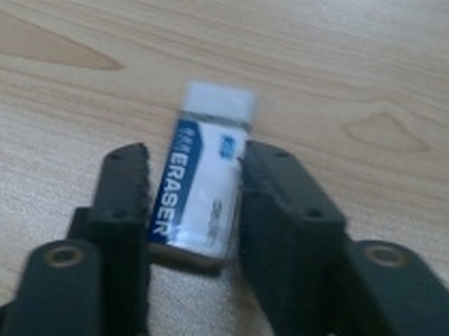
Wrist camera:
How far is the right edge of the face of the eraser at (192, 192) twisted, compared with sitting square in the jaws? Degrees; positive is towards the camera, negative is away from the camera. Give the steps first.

Normal (right, down, forward): x=0.12, y=-0.39, z=-0.91
Line between the fingertips: x=0.99, y=0.00, z=0.16
Result: 1

